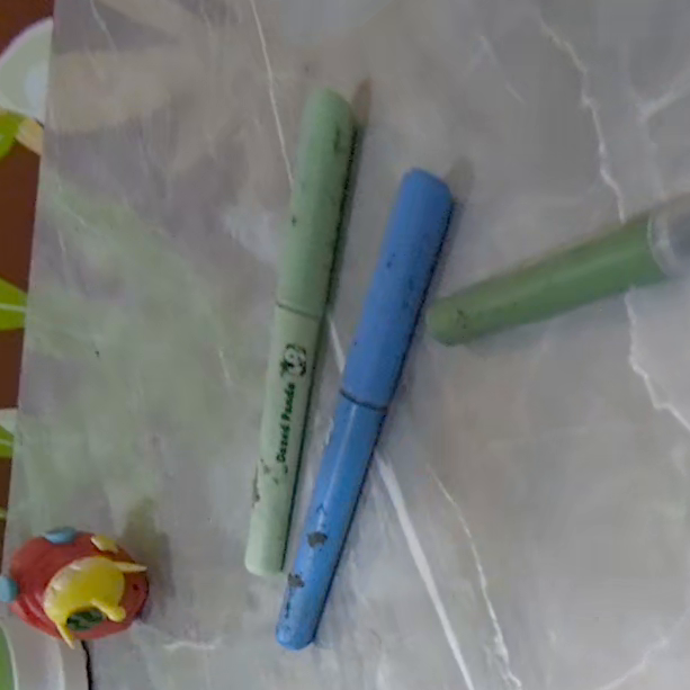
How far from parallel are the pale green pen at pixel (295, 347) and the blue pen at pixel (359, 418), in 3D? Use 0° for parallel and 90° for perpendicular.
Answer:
13 deg
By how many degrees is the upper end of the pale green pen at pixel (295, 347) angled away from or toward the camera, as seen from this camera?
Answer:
toward by 3 deg
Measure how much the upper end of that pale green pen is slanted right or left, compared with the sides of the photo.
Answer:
right by 9 deg
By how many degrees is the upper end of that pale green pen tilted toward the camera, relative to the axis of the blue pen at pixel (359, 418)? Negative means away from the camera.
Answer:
-12
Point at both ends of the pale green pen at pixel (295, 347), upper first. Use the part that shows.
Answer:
(334, 92) and (260, 575)
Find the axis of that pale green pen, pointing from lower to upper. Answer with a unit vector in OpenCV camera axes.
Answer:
(0.25, -0.97, -0.03)
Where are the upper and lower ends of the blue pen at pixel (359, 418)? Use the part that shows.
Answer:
(434, 175) and (288, 648)
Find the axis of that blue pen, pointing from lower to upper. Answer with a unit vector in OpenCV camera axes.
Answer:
(0.34, -0.91, -0.24)
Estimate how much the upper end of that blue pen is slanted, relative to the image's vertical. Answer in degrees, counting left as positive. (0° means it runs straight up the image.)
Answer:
-17
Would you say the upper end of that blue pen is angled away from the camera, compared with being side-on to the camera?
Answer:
no
